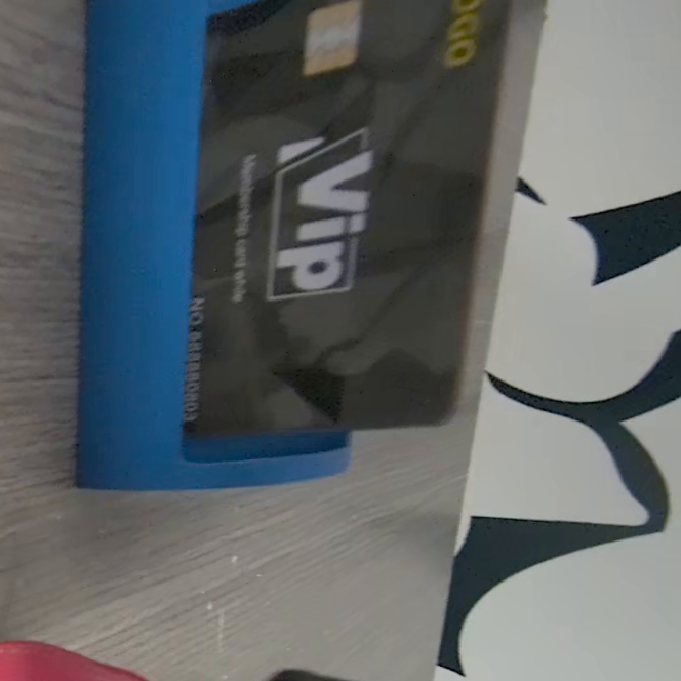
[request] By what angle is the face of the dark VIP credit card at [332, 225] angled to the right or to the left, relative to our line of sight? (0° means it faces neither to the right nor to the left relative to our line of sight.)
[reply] 10° to the right
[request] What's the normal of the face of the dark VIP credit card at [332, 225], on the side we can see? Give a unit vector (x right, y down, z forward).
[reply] x=0.19, y=0.02, z=-0.98
